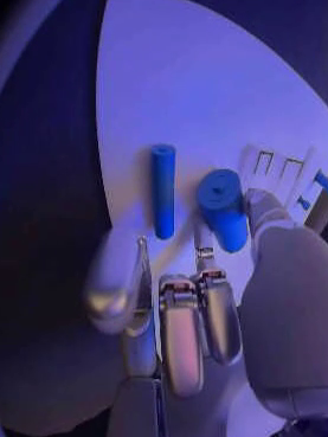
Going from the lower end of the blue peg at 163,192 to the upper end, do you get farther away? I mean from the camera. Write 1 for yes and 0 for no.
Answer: 0
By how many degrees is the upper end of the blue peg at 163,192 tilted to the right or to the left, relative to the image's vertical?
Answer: 1 deg right.
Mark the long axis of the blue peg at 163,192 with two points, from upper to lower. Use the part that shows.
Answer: 164,144 and 163,239
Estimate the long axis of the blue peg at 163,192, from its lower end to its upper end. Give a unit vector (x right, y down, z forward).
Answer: [-0.02, -0.77, -0.63]
